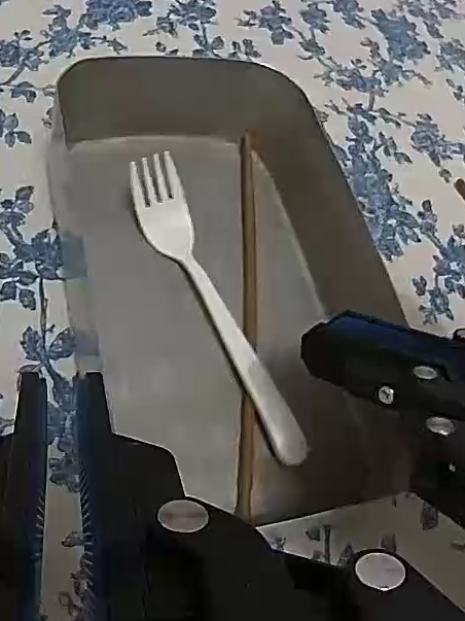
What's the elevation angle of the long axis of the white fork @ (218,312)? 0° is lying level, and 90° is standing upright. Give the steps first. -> Ends: upper (131,162); lower (299,464)
Axis, lower to upper (right, down, forward): (-0.48, -0.83, 0.30)
Up: (0.31, -0.48, -0.82)
Result: 0°
